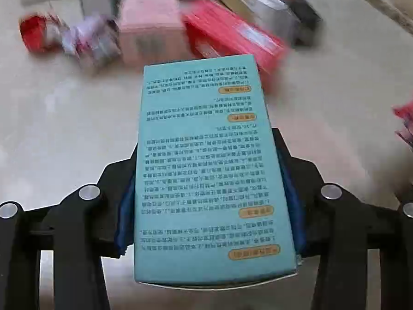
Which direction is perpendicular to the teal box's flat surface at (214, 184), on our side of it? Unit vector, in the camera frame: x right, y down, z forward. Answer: (-0.15, -0.43, -0.89)
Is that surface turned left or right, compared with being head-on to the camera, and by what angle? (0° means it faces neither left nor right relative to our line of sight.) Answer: left by 8 degrees
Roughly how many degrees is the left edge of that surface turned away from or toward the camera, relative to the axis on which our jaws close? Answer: away by 9 degrees
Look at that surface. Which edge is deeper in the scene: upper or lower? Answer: upper
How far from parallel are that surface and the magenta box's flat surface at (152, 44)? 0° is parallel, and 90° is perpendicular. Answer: 79 degrees
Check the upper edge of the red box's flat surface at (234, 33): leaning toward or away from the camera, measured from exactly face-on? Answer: away
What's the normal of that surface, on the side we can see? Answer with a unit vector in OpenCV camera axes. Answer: (-0.16, -0.30, -0.94)
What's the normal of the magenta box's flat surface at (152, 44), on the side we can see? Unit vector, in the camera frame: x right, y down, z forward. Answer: (0.19, 0.76, -0.62)
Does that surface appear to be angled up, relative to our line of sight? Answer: no
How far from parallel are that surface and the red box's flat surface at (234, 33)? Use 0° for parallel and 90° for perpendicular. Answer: 71 degrees
